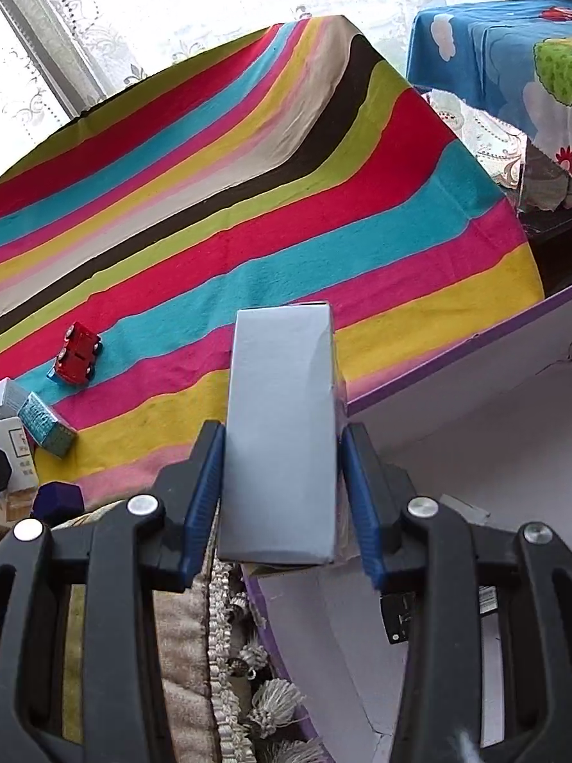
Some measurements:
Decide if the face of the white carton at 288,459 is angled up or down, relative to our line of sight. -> up
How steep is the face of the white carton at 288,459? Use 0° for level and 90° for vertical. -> 15 degrees
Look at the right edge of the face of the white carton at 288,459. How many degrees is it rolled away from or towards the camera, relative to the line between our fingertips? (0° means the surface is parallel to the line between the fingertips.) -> 5 degrees towards
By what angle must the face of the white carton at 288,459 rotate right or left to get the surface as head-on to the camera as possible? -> turn it 5 degrees right
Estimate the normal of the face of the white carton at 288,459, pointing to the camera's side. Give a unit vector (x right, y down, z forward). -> [-0.09, -0.39, -0.92]
